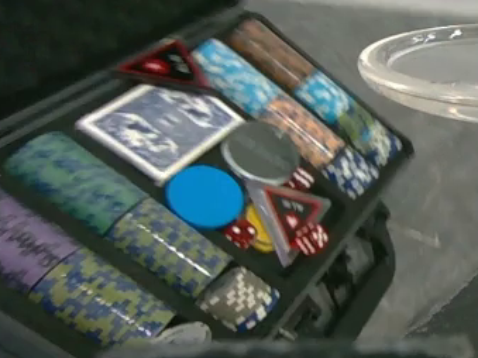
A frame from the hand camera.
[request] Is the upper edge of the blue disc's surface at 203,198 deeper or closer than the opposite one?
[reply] Deeper.
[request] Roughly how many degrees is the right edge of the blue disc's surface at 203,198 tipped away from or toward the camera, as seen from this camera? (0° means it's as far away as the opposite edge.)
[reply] 21 deg away.
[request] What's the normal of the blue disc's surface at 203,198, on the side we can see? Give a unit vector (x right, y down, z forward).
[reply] (0.34, -0.53, -0.78)
